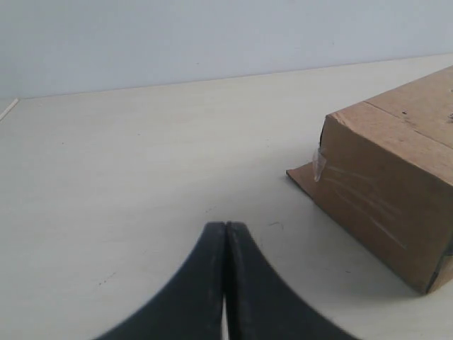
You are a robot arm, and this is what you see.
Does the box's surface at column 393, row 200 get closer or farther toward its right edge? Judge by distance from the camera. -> closer
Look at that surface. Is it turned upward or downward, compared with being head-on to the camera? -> down
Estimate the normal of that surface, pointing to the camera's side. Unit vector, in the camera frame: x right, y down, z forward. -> (-0.88, 0.32, -0.35)
